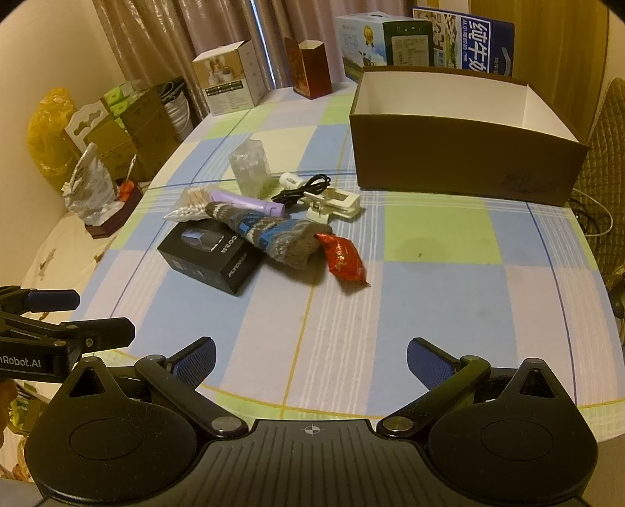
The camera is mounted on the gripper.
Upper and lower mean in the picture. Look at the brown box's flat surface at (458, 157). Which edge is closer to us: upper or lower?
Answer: Upper.
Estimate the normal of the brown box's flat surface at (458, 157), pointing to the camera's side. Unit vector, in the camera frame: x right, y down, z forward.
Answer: [-0.21, 0.78, -0.58]
